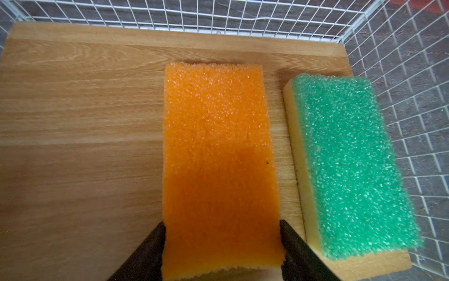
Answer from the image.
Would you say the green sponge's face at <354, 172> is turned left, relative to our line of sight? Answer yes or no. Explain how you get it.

Normal (right, down, forward): [0.15, -0.26, -0.96]
Result: no

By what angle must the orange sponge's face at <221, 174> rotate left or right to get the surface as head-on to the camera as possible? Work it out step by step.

Normal (right, down, forward): [0.13, -0.30, -0.95]
Result: turn it 7 degrees left

